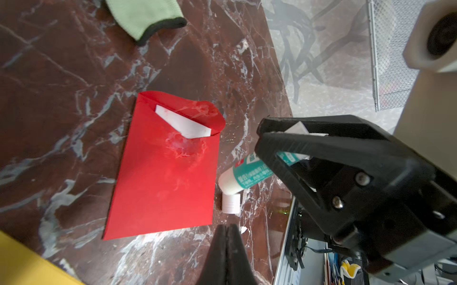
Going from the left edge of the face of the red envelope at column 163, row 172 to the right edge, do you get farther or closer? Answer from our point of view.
Farther.
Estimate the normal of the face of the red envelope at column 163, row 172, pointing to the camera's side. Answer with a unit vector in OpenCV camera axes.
x=0.79, y=-0.08, z=-0.61
